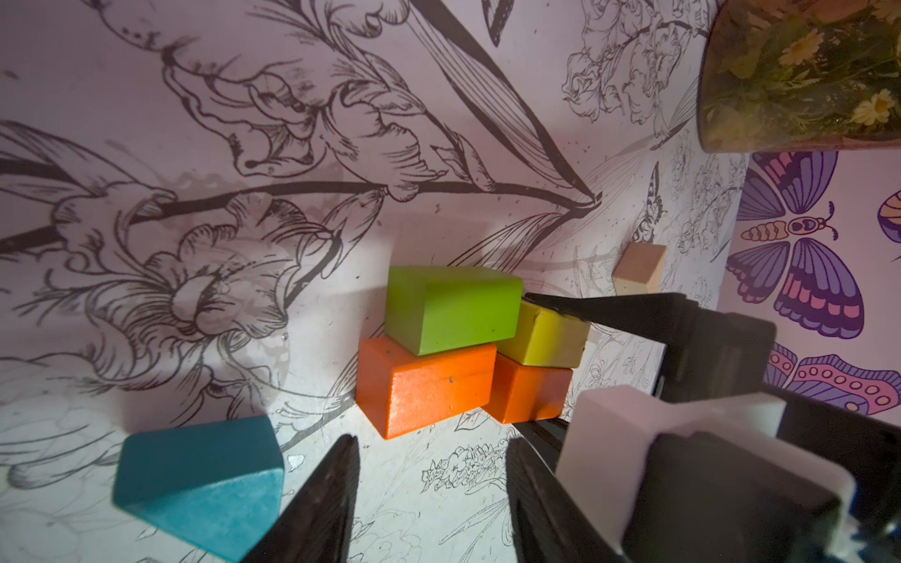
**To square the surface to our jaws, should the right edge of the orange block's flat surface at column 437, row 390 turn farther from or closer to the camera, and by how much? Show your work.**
Normal (right, down, forward): x=0.63, y=0.21, z=-0.75
Line between the fingertips: x=1.00, y=0.00, z=0.04
Result: turn it 36 degrees closer to the camera

